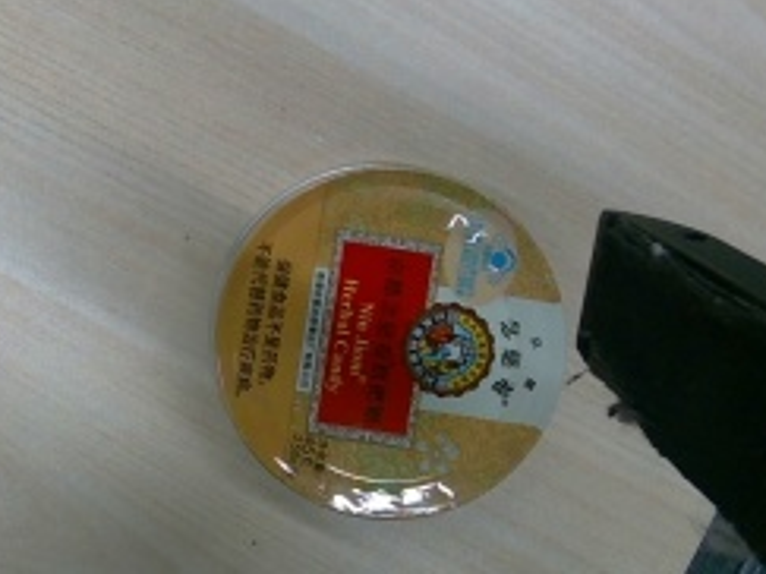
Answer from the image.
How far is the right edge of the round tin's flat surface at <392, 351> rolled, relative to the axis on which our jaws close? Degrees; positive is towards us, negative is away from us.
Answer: 0
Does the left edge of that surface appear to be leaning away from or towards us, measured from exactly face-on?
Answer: Towards
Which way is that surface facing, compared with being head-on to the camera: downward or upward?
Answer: Down
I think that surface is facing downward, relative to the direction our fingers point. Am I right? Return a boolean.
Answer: False
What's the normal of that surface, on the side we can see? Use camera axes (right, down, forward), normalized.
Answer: [0.23, 0.12, -0.97]
